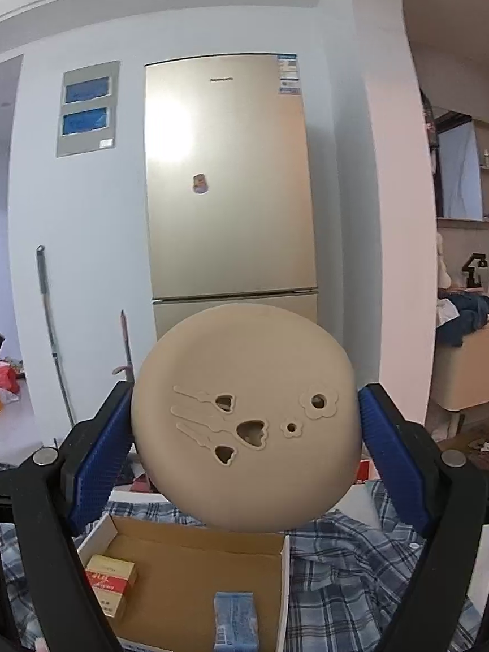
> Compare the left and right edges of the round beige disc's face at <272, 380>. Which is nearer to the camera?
The left edge
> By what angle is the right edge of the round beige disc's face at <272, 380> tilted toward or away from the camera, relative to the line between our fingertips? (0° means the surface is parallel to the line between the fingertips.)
Away from the camera by 6 degrees
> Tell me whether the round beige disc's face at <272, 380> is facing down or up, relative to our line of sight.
Up
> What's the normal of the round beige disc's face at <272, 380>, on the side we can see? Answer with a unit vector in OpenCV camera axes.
[0.10, -0.53, -0.84]
